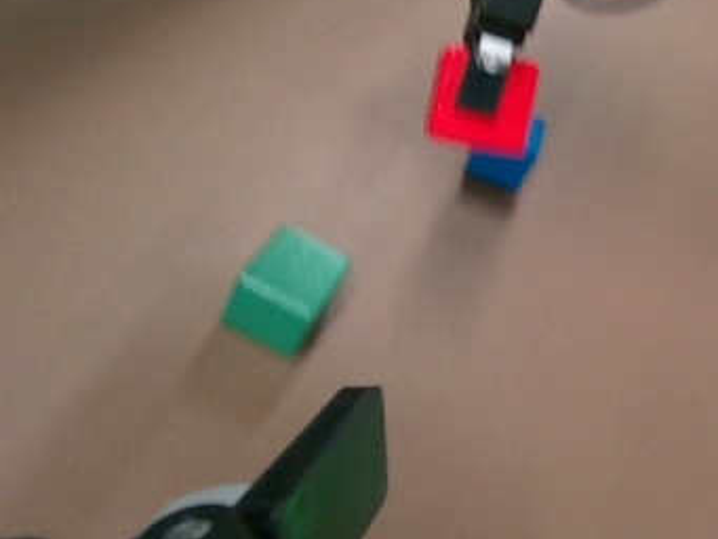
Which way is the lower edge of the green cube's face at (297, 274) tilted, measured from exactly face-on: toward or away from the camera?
Toward the camera
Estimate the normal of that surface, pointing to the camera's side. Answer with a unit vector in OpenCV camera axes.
(0.27, -0.57, -0.78)
